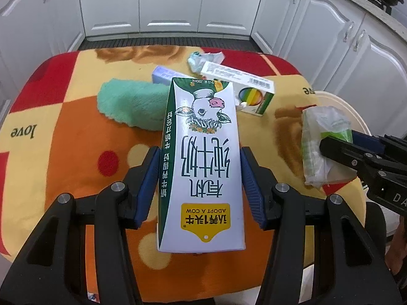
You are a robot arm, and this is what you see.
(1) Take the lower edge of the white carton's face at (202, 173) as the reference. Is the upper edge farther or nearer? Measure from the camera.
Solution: farther
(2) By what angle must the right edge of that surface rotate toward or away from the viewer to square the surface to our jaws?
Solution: turn it toward the viewer by 7°
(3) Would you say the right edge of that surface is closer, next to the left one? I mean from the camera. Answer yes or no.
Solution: no
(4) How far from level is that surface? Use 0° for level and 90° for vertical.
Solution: 9°
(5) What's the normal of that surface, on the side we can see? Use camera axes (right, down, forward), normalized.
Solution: [0.16, -0.33, -0.93]
